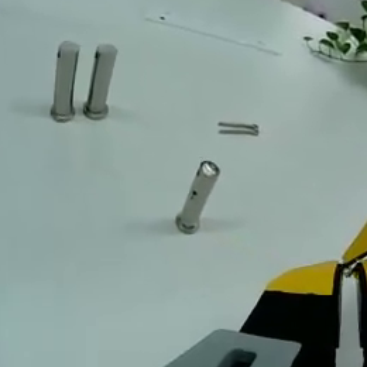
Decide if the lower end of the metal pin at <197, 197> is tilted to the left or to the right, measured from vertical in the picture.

left

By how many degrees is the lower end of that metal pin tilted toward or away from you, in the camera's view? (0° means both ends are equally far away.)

49° away

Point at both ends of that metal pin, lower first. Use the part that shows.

<183, 232> and <212, 162>

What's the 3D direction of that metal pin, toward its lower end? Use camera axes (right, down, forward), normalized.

[-0.26, 0.64, 0.73]

